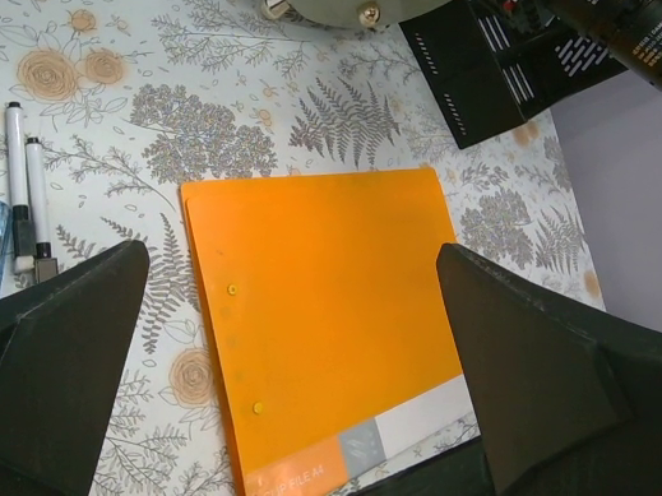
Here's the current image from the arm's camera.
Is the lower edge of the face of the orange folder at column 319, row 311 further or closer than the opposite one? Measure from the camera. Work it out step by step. Normal (right, down, forward): x=0.62, y=-0.23, z=-0.75
Result: Closer.
